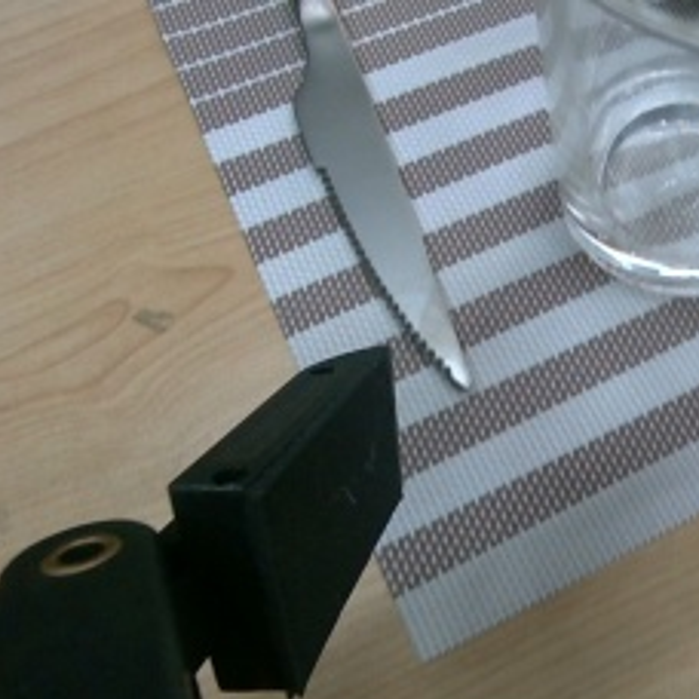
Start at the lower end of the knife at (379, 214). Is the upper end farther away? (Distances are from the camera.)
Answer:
Yes.
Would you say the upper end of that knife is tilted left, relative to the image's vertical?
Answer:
Yes.
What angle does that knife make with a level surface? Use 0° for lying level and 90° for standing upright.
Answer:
0 deg.
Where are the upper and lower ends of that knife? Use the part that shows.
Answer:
(293, 2) and (453, 393)
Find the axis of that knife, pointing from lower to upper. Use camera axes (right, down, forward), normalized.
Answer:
x=-0.29, y=-0.85, z=0.43
